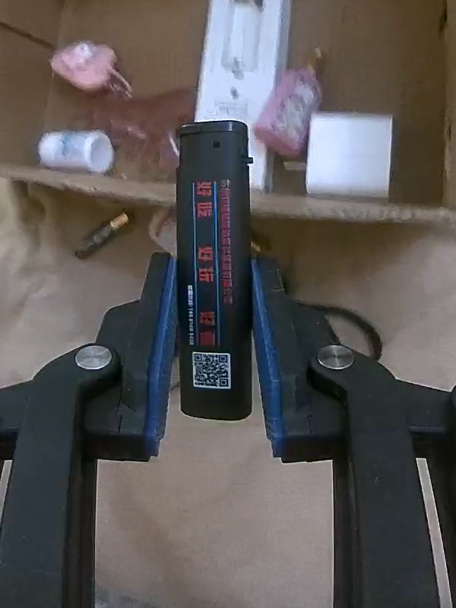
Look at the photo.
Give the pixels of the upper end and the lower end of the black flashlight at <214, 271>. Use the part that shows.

<215, 121> and <213, 420>

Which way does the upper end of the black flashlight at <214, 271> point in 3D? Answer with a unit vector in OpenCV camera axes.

(0.01, -1.00, -0.09)

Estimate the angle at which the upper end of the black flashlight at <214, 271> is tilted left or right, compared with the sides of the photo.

1 degree right

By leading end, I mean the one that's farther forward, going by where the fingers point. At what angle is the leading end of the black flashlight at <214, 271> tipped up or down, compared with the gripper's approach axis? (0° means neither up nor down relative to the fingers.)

62 degrees up

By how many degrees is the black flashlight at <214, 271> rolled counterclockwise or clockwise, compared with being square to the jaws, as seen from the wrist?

0 degrees

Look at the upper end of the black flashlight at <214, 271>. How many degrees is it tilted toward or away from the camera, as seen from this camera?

1 degree toward the camera

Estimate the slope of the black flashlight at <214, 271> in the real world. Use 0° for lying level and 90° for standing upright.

11 degrees

